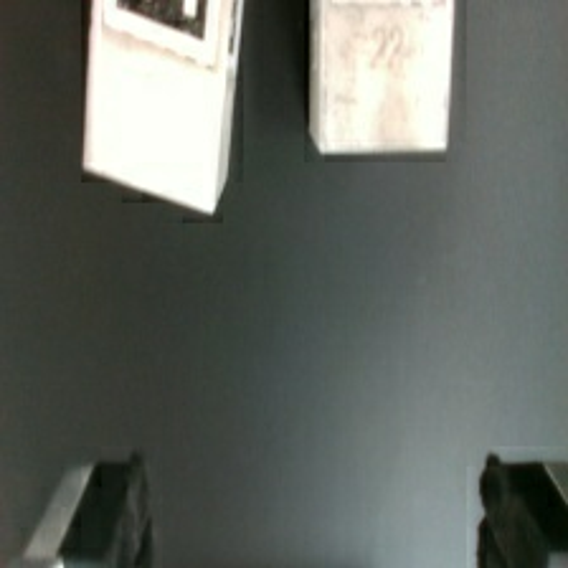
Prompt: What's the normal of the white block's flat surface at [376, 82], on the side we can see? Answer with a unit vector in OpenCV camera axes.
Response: [0.01, 0.26, -0.96]

